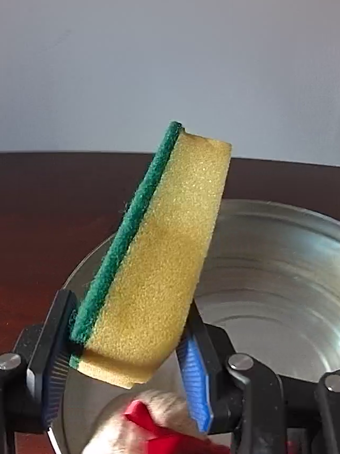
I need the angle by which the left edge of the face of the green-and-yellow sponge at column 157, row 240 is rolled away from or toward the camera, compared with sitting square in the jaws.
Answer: 7° toward
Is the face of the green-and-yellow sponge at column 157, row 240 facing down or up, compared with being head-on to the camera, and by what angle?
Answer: 29° up
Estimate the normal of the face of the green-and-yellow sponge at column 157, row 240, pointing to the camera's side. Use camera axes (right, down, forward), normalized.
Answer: [0.25, -0.51, -0.82]
